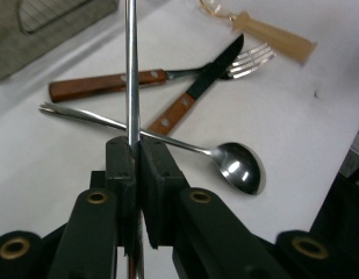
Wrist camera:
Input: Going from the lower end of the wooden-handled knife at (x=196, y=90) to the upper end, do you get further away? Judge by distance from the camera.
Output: Yep.
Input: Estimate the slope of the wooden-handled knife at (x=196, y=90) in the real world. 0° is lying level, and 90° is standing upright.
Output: 1°.
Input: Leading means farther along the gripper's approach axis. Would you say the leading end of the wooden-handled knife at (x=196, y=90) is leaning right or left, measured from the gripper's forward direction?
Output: Right.
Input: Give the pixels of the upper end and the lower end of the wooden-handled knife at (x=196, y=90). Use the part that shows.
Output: (x=245, y=38) and (x=154, y=134)
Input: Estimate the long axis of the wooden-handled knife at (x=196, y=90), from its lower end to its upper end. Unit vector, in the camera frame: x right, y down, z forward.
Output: (0.54, -0.63, 0.56)
